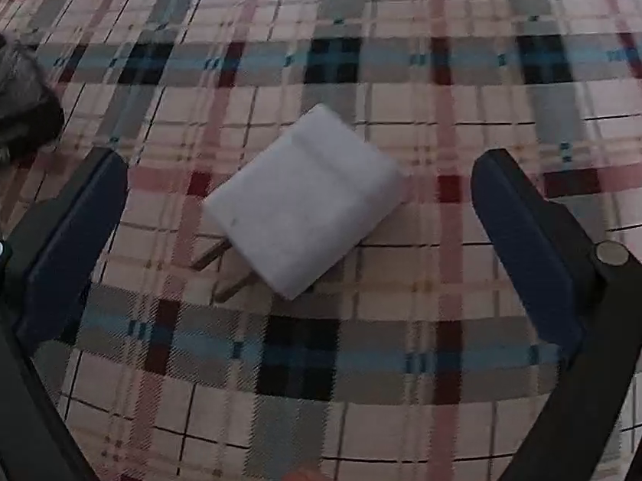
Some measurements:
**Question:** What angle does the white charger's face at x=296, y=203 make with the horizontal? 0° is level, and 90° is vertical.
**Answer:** 3 deg.

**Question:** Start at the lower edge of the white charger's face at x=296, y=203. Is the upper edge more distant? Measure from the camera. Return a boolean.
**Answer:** True

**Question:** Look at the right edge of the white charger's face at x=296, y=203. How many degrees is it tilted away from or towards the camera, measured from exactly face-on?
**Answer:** Towards by 11 deg.

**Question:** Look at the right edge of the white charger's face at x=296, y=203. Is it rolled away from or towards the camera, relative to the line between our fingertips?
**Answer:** Towards.

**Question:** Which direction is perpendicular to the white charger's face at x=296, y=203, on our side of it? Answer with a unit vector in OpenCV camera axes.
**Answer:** x=-0.13, y=-0.27, z=-0.96

